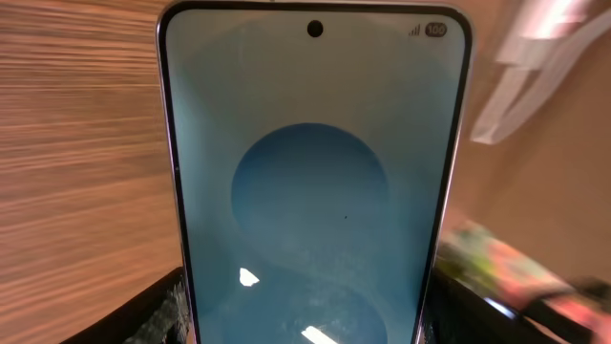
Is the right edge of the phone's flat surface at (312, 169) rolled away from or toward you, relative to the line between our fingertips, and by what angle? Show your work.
Normal (right, down, forward): x=0.01, y=0.27, z=-0.96
Line between the fingertips: x=1.00, y=0.01, z=0.00
Result: Away by 1°
